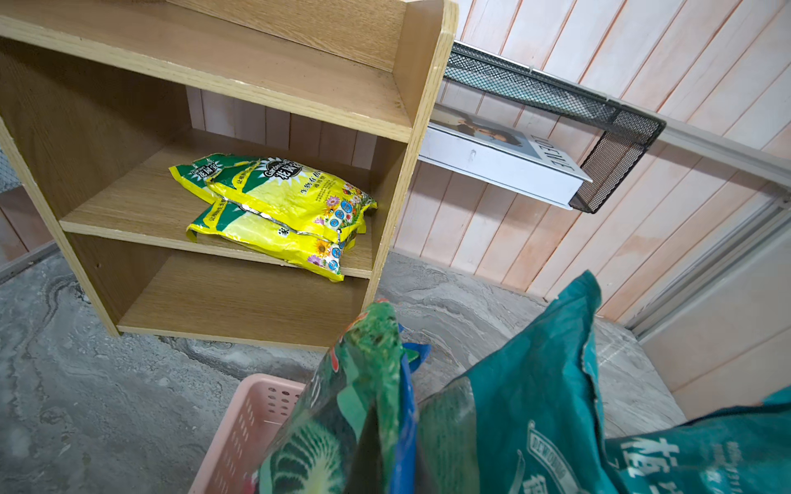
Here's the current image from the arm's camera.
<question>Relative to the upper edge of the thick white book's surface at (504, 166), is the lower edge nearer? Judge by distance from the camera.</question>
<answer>no</answer>
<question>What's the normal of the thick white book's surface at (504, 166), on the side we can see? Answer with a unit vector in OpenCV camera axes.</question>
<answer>[-0.09, 0.65, -0.76]</answer>
